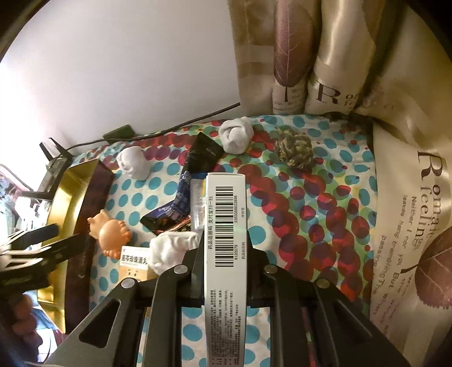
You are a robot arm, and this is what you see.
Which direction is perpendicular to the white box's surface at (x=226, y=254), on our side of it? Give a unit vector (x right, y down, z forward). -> x=0.01, y=-0.29, z=-0.96
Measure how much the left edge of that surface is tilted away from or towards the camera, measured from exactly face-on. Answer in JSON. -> {"direction": "towards", "degrees": 1}
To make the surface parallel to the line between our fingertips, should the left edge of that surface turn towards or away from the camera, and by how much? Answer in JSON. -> {"turn": "none", "degrees": 0}
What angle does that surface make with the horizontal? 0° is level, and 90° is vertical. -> 19 degrees
